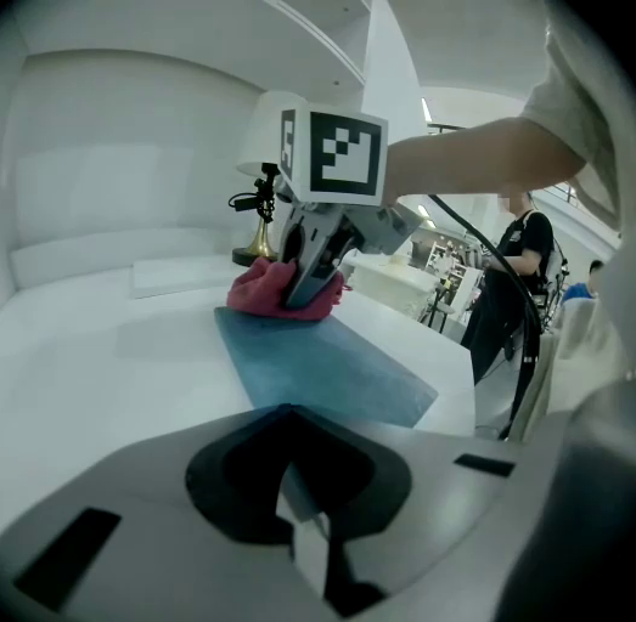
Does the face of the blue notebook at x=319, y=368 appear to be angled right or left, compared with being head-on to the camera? right
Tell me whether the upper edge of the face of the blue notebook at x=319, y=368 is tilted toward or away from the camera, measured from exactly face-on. away
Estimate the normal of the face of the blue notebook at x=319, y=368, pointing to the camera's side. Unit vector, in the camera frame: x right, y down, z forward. [0.25, -0.86, -0.44]
